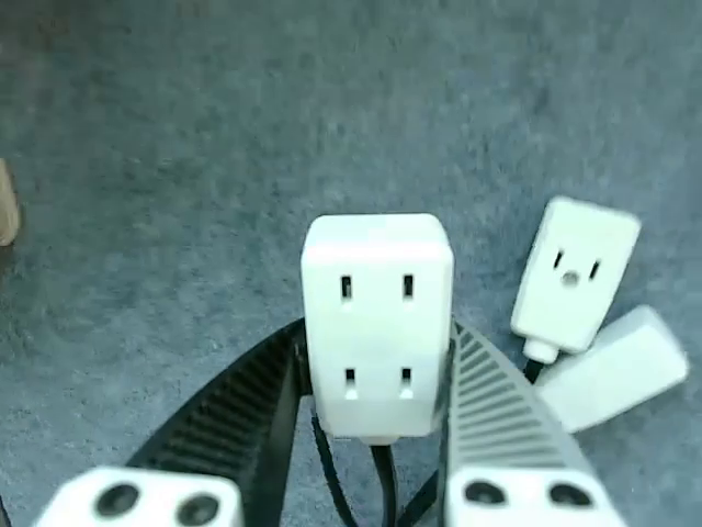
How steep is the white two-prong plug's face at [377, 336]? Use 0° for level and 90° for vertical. 15 deg.
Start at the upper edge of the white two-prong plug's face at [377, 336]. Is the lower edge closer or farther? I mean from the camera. Farther.
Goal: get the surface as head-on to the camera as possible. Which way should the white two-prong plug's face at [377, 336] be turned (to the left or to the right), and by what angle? Turn it to the right by 2 deg.
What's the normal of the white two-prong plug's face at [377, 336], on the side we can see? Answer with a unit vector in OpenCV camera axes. [-0.08, 0.41, -0.91]
